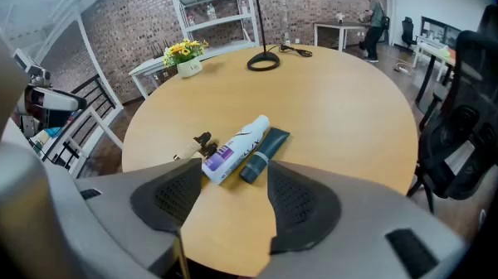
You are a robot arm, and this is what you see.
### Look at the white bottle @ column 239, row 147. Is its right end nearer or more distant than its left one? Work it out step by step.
Ends: right column 268, row 118; left column 208, row 177
Axis, left to right (right, down, forward): (0.63, -0.64, 0.44)
Result: more distant

